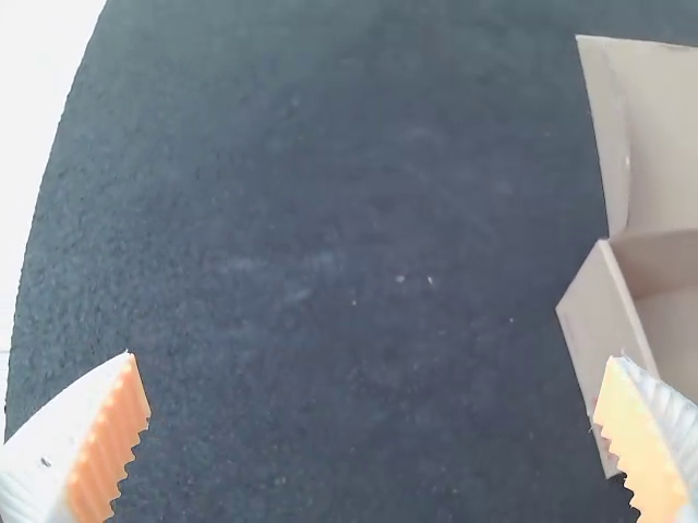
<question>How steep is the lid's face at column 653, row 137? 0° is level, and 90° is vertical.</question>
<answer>31°</answer>
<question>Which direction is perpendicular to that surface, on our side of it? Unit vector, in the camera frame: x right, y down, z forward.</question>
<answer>[0.05, -0.02, -1.00]</answer>
